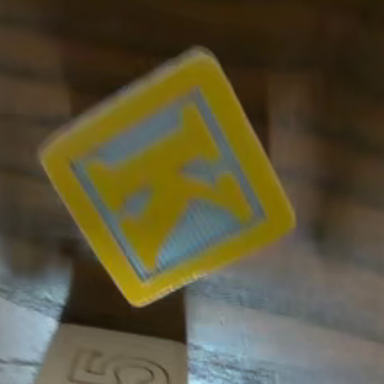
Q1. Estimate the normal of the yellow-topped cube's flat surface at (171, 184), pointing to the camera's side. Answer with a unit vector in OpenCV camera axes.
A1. (0.04, 0.23, -0.97)

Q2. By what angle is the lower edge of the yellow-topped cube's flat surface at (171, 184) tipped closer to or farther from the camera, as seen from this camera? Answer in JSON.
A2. {"direction": "farther", "degrees": 13}

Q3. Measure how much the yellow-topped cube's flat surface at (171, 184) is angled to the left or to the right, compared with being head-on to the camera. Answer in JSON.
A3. {"direction": "none", "degrees": 0}

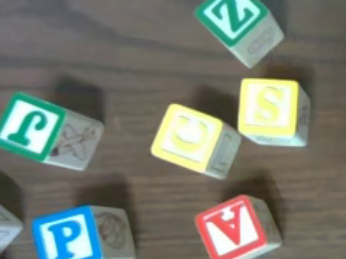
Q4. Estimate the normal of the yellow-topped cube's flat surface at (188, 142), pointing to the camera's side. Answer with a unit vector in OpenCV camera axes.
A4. (-0.43, -0.20, -0.88)

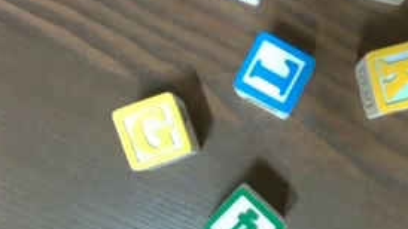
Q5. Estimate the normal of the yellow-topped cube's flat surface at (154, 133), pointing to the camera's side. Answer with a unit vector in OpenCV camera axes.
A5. (-0.13, -0.09, -0.99)

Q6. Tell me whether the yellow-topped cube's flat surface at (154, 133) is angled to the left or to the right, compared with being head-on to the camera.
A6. Left

